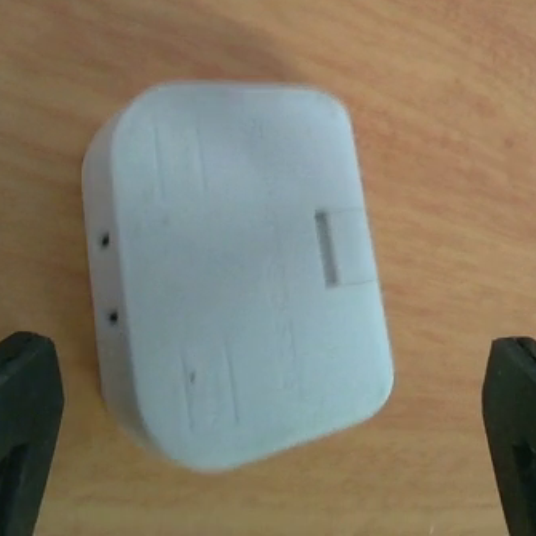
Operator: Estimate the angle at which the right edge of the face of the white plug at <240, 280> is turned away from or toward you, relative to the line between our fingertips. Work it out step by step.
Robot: Normal (right, down, forward): x=0.56, y=-0.07, z=-0.83
Line between the fingertips: x=1.00, y=0.01, z=-0.01
Result: 34 degrees away
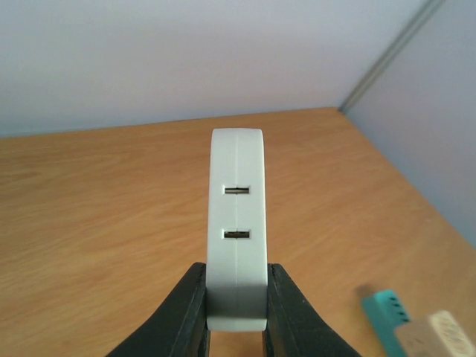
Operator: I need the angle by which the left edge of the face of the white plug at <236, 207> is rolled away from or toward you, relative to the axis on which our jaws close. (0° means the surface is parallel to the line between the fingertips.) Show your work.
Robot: Normal (right, down, forward): x=0.09, y=-0.35, z=-0.93
Line between the fingertips: x=1.00, y=0.01, z=-0.01
Result: 5 degrees toward
